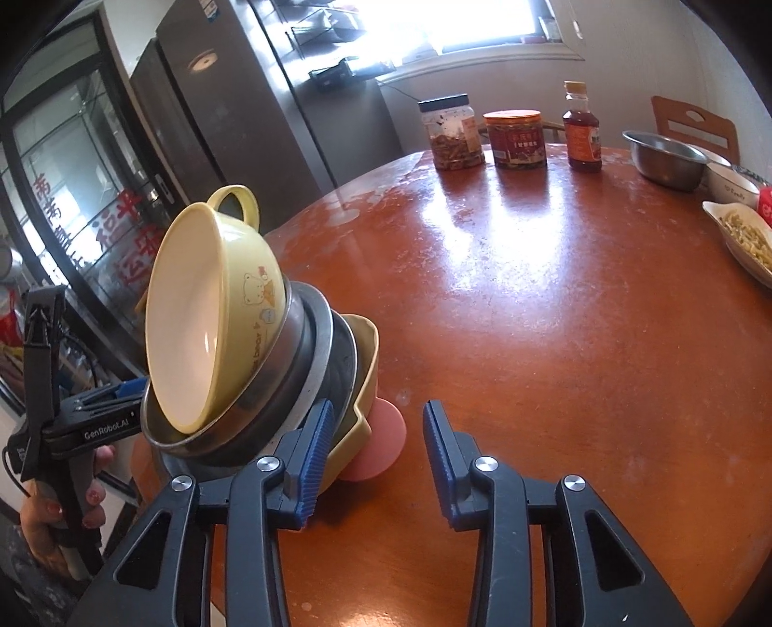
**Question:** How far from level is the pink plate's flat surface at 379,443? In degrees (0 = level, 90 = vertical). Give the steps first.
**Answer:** Normal (right, down, forward): (-0.21, -0.71, -0.67)
Up: (-0.30, -0.71, -0.63)
Result: 6°

